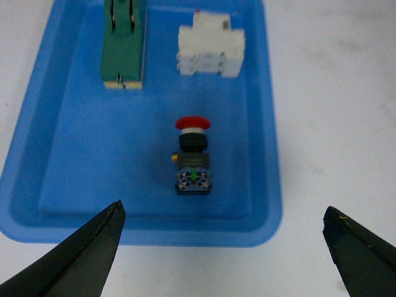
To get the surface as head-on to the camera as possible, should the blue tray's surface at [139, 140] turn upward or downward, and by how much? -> turn it 22° downward
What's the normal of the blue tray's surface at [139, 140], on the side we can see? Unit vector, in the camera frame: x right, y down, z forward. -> x=0.06, y=-0.34, z=-0.94
